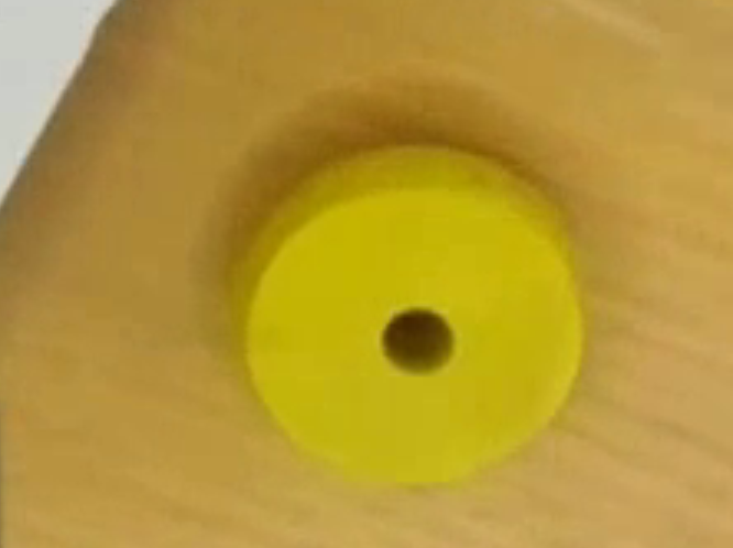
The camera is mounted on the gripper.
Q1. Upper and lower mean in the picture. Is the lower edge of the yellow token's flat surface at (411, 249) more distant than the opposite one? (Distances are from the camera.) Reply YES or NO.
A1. YES

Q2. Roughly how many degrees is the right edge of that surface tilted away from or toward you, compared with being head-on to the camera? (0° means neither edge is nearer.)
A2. Away from me by 7 degrees.

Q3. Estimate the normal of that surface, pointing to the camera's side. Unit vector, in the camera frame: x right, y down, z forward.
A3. (0.09, 0.41, -0.91)

